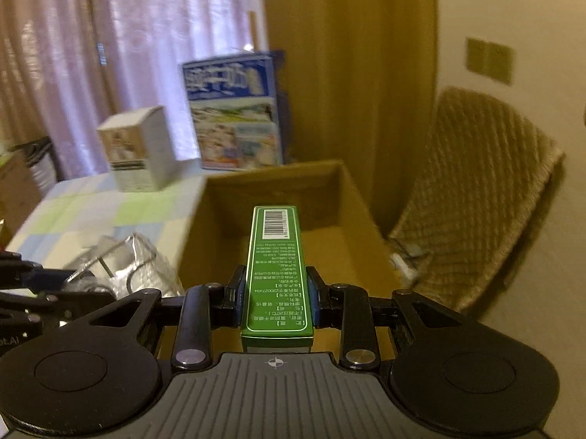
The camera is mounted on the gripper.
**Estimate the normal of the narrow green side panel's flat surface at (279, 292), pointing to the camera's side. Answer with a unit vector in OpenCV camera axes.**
x=-0.02, y=-0.81, z=-0.59

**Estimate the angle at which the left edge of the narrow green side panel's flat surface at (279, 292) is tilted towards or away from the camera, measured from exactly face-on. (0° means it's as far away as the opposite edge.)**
Away by 3 degrees

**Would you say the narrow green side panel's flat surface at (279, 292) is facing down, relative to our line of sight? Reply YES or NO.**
NO

